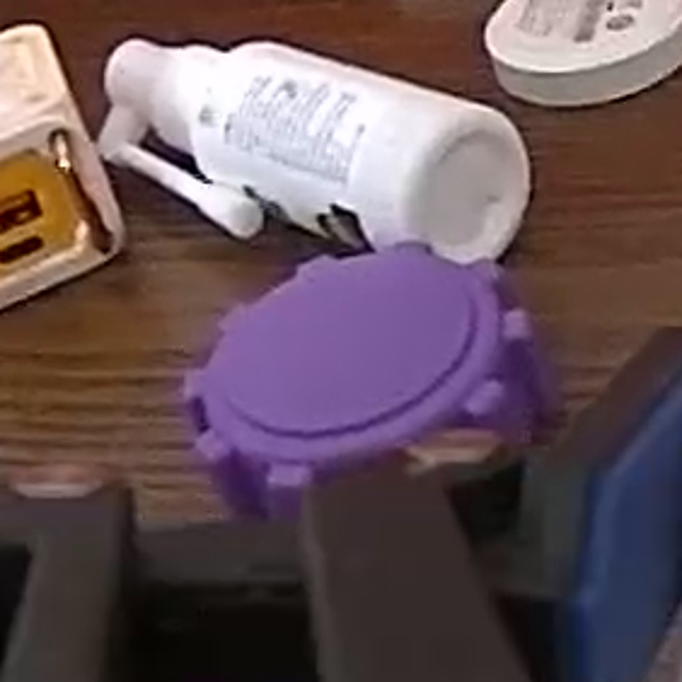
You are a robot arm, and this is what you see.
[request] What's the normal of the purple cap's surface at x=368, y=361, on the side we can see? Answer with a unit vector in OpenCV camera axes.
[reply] (-0.29, -0.75, -0.59)
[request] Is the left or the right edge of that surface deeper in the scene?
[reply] Left
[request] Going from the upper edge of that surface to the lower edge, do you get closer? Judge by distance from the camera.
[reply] Yep
